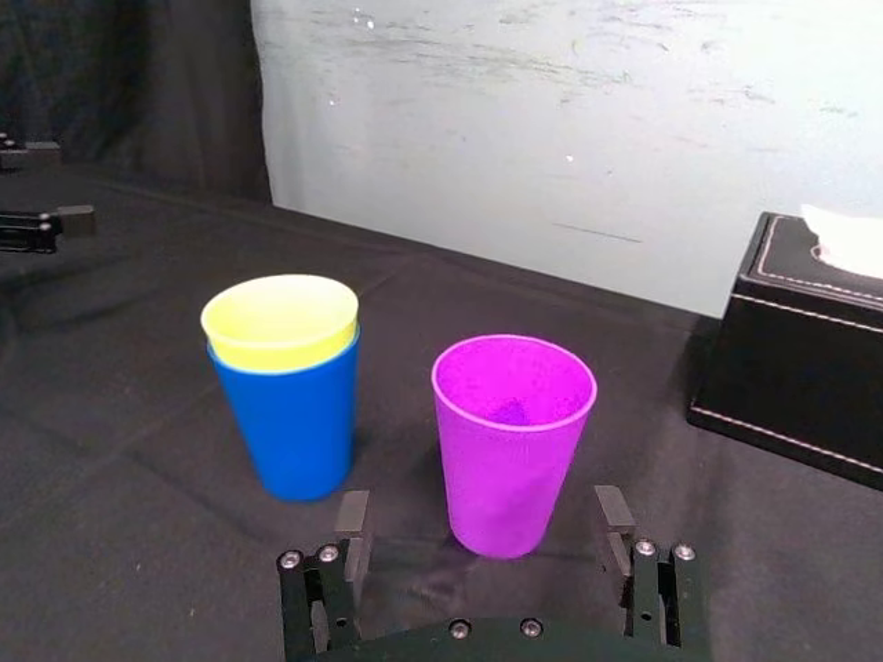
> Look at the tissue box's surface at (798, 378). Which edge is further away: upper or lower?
The lower edge
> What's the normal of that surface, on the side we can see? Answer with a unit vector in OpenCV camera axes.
(-0.53, 0.44, -0.73)
